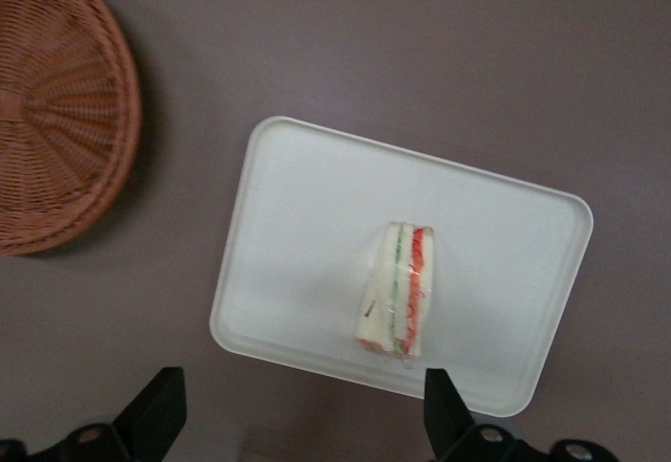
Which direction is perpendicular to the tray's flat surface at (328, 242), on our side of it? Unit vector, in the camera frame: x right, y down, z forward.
[-0.02, 0.13, -0.99]
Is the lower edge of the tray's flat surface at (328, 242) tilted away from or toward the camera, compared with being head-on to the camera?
Away
